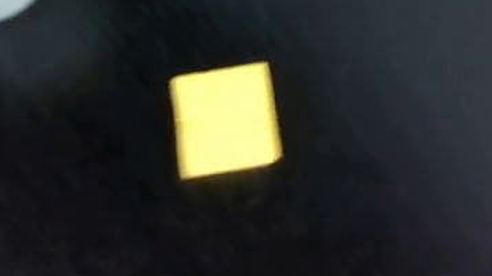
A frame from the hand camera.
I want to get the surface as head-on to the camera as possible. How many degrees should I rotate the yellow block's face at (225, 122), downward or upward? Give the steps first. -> Normal (right, down, forward): (0.09, -0.10, -0.99)
Result: Turn it 7° down
